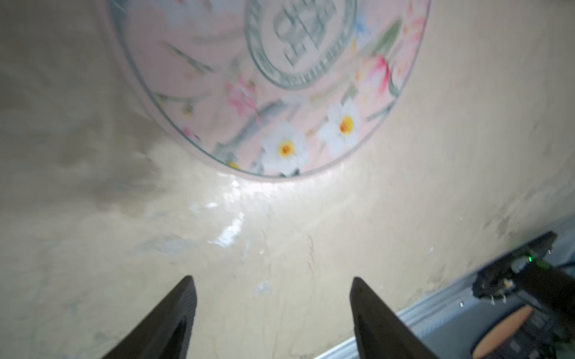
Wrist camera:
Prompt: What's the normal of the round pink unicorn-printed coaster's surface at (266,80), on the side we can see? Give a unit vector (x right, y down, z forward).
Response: [0.34, 0.44, -0.83]

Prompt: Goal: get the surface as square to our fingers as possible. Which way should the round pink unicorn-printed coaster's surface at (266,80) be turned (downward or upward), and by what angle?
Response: 0°

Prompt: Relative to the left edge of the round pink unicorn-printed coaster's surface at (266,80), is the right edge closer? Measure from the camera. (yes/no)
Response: no

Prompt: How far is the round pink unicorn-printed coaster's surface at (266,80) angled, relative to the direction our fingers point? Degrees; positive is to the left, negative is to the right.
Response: -18

